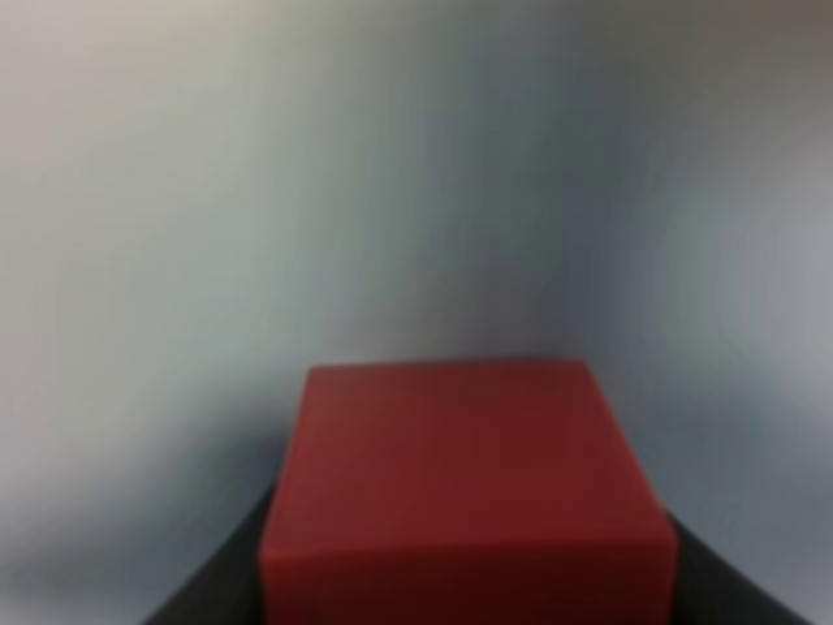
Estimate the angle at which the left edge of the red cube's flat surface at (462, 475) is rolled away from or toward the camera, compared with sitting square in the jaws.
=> 0°
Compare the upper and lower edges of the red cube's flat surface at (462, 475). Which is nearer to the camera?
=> lower
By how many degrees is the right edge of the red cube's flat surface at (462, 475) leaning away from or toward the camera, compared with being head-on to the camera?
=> away by 3°
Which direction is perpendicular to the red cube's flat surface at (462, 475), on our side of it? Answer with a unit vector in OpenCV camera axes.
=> x=0.00, y=-0.85, z=-0.52
